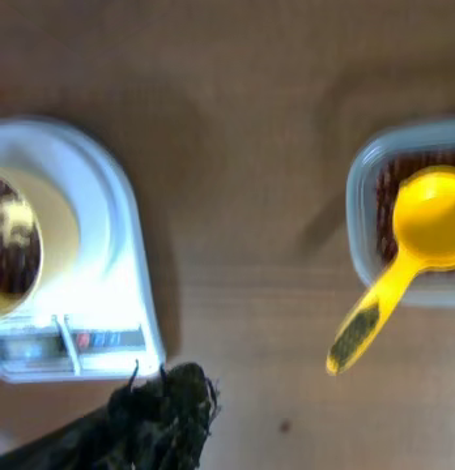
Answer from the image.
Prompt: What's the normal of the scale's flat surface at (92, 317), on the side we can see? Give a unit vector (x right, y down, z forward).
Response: (-0.44, 0.25, -0.86)

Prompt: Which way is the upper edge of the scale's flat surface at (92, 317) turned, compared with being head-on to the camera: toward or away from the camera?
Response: Toward

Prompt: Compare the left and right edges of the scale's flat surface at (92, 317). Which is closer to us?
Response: Right

